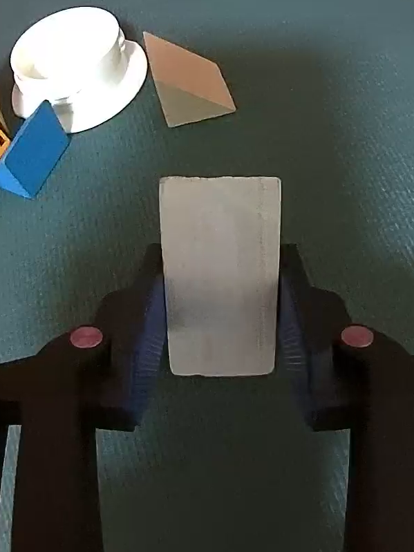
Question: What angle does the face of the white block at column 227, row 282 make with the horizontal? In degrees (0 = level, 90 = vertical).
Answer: 40°

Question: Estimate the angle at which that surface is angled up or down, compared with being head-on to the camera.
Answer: 21° down

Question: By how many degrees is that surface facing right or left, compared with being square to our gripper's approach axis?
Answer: 1° left

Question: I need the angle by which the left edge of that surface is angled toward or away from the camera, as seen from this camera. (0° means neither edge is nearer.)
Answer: 0°

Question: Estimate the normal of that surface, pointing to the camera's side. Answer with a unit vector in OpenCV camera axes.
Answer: [-0.05, 0.34, -0.94]

